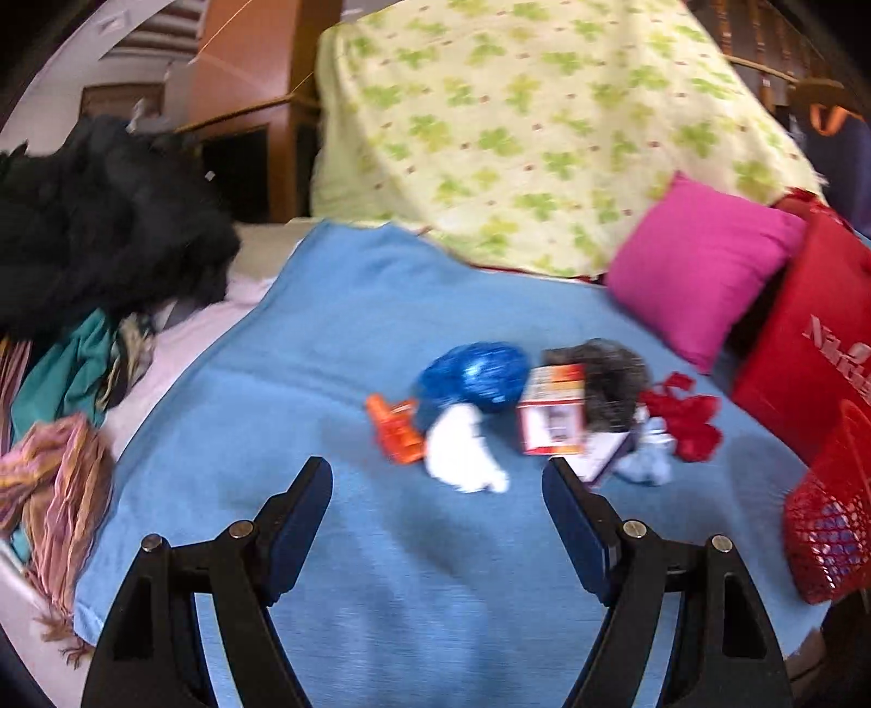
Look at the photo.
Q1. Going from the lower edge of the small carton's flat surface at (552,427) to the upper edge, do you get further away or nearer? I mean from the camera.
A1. Nearer.

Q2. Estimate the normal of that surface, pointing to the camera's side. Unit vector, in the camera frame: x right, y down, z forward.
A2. [-0.35, 0.20, -0.92]

